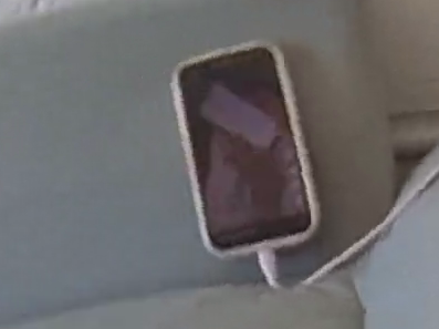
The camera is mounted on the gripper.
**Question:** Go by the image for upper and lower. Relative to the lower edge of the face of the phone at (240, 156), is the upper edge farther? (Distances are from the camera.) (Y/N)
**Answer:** Y

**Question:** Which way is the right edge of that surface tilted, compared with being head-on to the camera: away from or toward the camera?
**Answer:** toward the camera

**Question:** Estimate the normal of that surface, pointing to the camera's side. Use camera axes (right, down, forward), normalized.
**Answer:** [-0.24, -0.29, -0.93]

